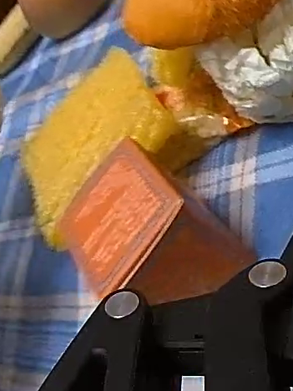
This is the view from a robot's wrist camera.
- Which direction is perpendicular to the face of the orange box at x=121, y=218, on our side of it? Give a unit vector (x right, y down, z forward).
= x=-0.64, y=-0.48, z=-0.60
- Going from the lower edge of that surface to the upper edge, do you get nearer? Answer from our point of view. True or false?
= false
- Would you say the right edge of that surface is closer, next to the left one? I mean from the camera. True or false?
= true
